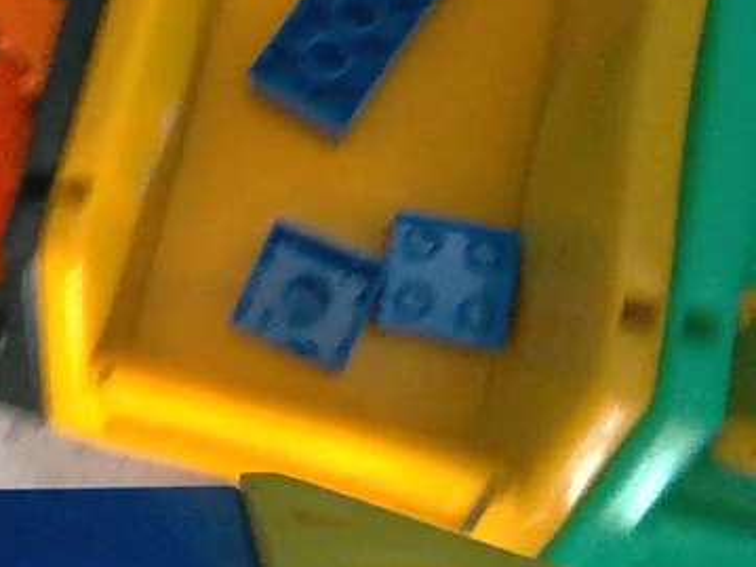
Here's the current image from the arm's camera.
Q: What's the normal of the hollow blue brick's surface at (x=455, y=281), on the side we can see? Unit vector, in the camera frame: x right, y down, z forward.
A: [0.07, -0.10, -0.99]
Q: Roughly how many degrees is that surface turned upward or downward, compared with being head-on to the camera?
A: upward by 6 degrees
